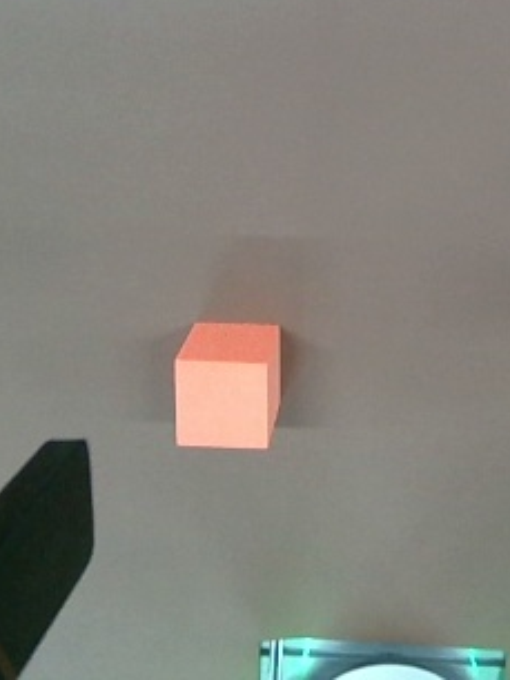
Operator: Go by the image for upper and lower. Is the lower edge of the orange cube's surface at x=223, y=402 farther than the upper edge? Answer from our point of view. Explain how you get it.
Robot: Normal (right, down, forward): (-0.14, 0.40, -0.90)
Result: yes
